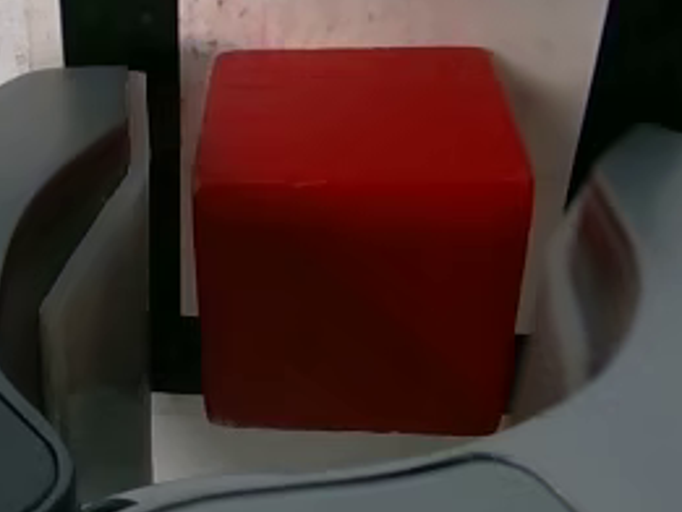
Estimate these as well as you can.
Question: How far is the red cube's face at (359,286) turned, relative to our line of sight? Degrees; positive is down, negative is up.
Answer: 31

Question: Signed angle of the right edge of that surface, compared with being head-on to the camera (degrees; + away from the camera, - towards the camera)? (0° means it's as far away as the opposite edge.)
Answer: 3

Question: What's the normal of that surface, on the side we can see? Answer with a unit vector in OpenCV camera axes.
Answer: [0.03, 0.49, -0.87]

